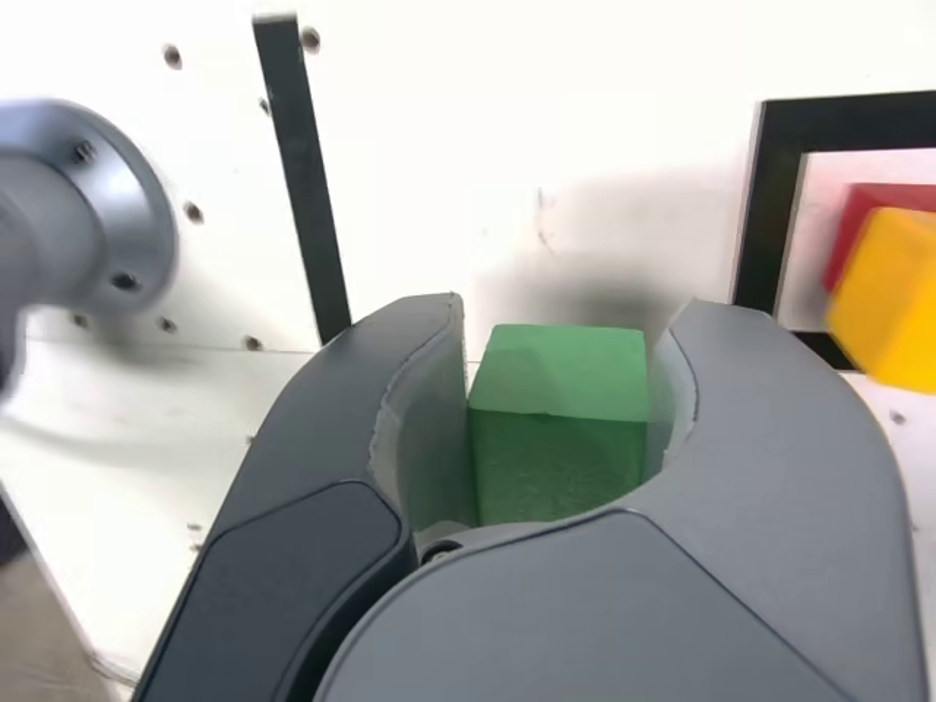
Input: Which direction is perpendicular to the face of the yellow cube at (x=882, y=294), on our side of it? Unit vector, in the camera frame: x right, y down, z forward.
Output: x=-0.97, y=-0.18, z=0.16
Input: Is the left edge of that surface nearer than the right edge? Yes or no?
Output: No
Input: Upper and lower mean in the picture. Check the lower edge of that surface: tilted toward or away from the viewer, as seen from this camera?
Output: Toward
